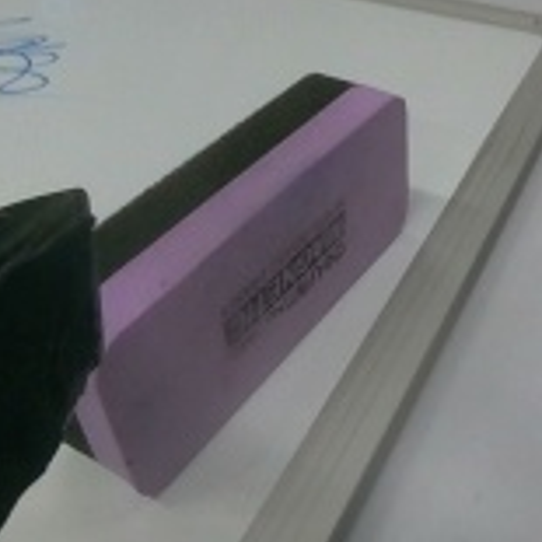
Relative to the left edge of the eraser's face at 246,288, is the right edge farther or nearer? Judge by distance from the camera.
Farther
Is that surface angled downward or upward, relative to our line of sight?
Down
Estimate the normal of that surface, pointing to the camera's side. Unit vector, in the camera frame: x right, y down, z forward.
x=0.77, y=0.37, z=-0.52
